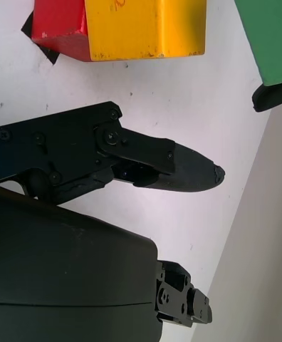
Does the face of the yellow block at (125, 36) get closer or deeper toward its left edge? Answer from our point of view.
Deeper
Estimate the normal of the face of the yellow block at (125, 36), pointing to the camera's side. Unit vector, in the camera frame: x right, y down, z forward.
(-0.60, 0.34, -0.72)
